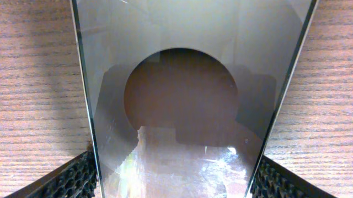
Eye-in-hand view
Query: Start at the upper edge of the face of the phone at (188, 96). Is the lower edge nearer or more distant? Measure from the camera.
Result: More distant.
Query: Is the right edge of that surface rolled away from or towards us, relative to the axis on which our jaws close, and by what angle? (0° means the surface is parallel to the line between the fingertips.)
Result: 1° towards.
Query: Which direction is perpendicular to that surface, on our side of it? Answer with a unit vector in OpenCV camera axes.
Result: (-0.02, 0.40, -0.91)
